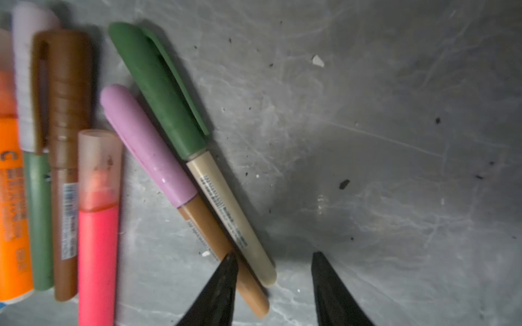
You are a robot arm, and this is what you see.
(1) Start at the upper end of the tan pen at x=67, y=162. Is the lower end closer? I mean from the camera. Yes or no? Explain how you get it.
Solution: Ends: lower x=60, y=302; upper x=71, y=27
Axis, upper to lower (right, down, forward): [-0.27, 0.93, 0.26]
Result: No.
